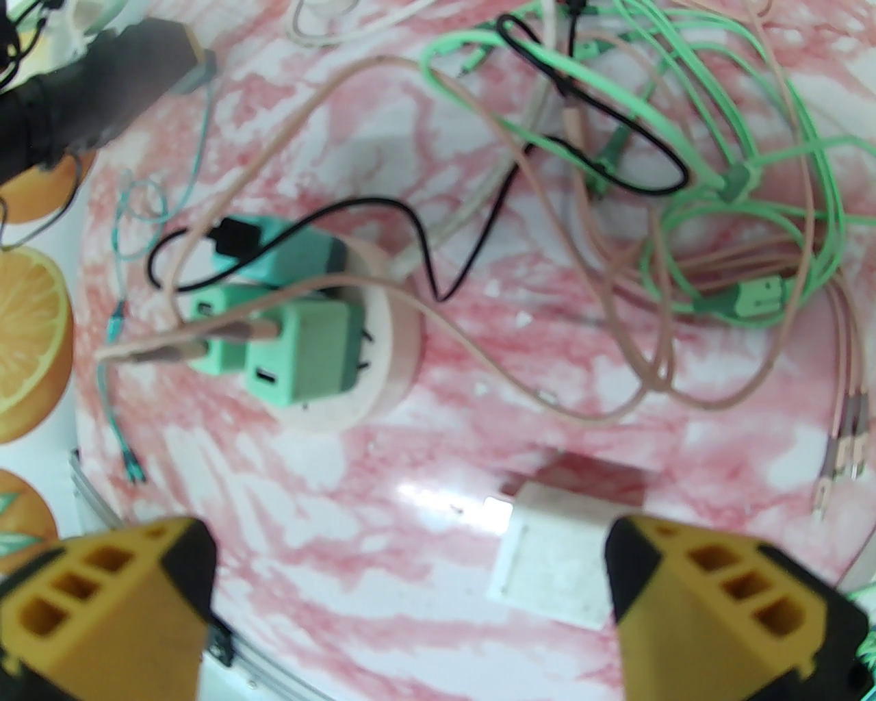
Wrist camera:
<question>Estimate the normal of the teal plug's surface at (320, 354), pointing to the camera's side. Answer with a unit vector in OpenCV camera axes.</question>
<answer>[0.86, 0.23, -0.45]</answer>
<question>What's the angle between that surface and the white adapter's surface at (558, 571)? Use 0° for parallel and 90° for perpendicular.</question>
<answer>87 degrees</answer>
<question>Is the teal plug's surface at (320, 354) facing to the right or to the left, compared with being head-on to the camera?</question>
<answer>to the right</answer>
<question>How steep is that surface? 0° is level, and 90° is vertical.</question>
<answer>88 degrees</answer>
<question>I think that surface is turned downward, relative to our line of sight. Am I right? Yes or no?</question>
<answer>yes</answer>
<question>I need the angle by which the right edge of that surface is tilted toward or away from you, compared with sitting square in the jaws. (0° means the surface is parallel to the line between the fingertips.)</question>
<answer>away from me by 56 degrees</answer>
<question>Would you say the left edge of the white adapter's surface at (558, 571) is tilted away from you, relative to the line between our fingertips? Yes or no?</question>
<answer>yes</answer>
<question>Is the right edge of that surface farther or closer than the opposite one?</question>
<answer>closer</answer>
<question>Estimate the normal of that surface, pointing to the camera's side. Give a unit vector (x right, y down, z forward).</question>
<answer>[-0.44, 0.07, -0.90]</answer>
